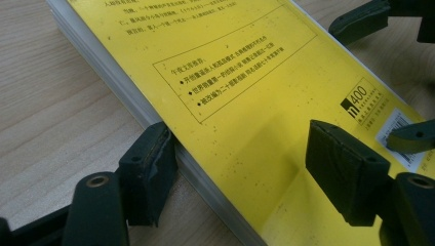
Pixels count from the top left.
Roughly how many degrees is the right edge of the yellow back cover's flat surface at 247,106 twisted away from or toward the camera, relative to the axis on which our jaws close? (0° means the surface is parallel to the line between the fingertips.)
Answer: away by 17°
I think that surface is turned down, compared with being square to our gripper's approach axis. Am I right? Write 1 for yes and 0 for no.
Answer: 0
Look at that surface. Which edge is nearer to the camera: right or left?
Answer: left
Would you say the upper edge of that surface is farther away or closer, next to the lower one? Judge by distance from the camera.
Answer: farther away
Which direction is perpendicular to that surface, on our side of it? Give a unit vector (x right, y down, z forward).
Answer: x=0.30, y=-0.40, z=-0.87
